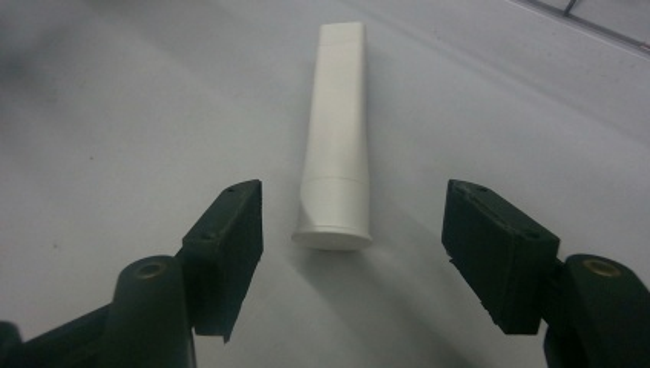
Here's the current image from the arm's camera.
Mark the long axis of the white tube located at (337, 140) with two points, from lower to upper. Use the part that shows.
(335, 248) and (339, 23)

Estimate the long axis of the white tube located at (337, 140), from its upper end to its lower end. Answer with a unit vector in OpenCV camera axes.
[-0.03, 0.94, -0.35]

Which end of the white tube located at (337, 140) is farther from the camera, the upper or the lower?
Upper

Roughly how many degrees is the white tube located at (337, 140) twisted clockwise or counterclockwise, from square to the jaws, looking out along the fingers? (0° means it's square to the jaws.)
CW by 2°

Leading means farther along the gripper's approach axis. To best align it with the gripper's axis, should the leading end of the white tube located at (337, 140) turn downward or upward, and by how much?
Turn it down by 51°

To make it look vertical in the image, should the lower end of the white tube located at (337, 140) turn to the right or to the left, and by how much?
Turn it right by 1°

